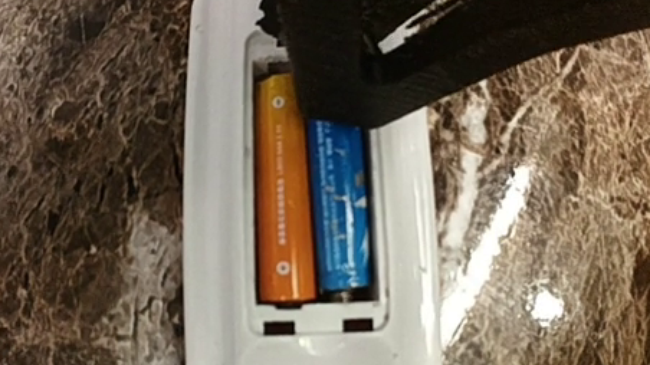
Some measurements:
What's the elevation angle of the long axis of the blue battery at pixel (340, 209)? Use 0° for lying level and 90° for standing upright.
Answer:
2 degrees
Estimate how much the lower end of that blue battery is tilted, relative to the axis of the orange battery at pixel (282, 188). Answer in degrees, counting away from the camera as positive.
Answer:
2
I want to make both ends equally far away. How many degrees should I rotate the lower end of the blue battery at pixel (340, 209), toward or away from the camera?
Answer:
turn it away from the camera by 7 degrees
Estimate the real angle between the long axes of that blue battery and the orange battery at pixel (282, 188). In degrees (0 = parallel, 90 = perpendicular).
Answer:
2 degrees
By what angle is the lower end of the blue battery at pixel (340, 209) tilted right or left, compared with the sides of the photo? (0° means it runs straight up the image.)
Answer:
right by 4 degrees
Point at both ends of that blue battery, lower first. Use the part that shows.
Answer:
(345, 299) and (333, 119)
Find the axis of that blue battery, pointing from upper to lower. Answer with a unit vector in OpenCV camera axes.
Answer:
[0.06, 0.98, -0.18]
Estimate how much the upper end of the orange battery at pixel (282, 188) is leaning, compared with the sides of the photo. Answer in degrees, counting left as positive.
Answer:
2
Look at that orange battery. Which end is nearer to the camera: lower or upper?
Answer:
lower
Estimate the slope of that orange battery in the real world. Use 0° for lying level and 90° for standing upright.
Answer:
0 degrees
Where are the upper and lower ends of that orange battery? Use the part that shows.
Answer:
(278, 74) and (287, 303)
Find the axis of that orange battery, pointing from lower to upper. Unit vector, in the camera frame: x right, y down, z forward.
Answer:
[-0.05, -0.97, 0.22]
